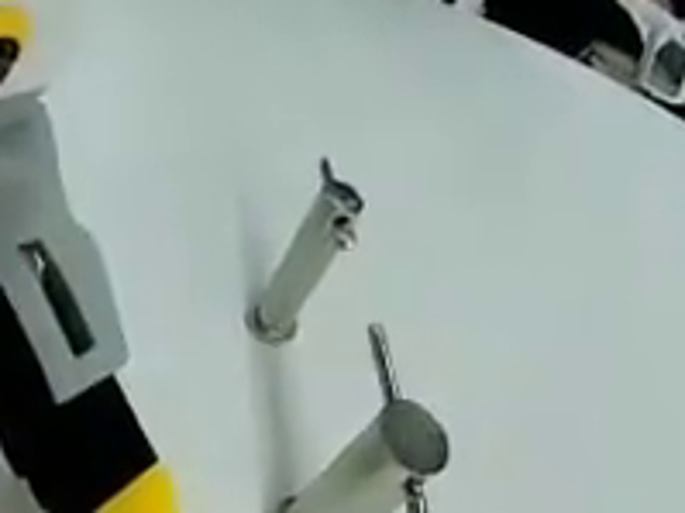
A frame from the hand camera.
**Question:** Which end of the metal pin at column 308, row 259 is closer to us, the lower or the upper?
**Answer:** upper

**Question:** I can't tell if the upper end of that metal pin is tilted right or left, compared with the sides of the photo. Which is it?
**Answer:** right

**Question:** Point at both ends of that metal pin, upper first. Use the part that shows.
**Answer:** column 355, row 179 and column 260, row 338

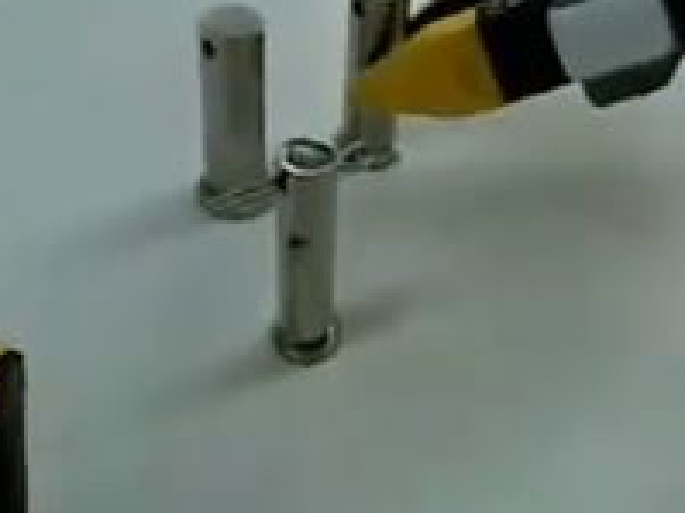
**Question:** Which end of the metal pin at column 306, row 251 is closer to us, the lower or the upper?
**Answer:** upper

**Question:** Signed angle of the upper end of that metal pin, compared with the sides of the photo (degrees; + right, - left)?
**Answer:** 1

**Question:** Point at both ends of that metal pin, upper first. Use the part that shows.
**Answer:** column 308, row 139 and column 305, row 363

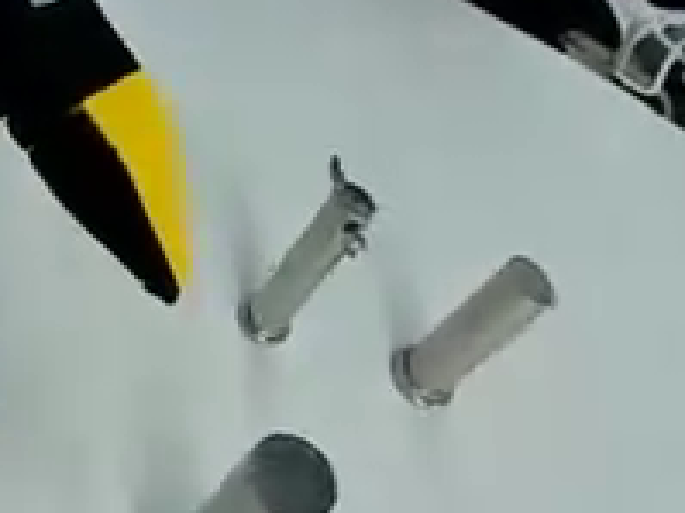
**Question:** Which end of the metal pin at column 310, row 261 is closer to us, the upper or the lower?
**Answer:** upper

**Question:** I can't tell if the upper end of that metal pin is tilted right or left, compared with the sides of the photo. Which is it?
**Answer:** right

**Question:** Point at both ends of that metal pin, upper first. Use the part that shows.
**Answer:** column 371, row 185 and column 248, row 336

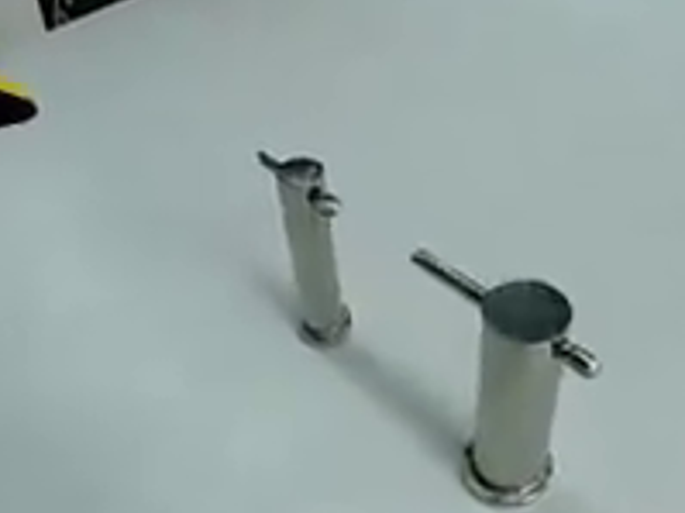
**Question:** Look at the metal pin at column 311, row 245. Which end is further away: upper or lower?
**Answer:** lower

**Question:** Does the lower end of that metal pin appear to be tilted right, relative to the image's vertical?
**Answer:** yes

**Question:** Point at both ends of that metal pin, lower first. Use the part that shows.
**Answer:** column 328, row 344 and column 296, row 147

